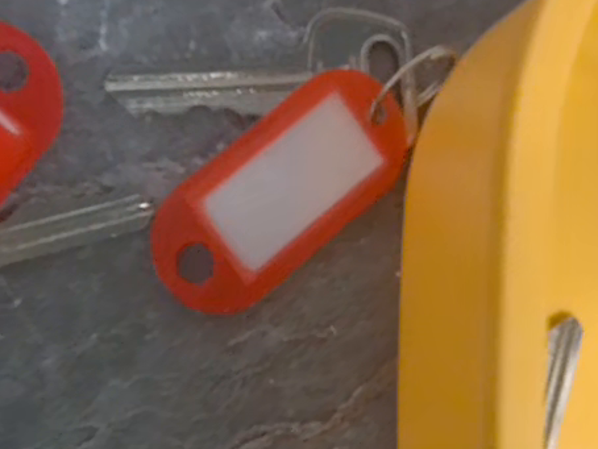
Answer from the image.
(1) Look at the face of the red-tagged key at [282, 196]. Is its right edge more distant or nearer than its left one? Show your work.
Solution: Normal (right, down, forward): (0.26, 0.03, -0.97)
Result: more distant
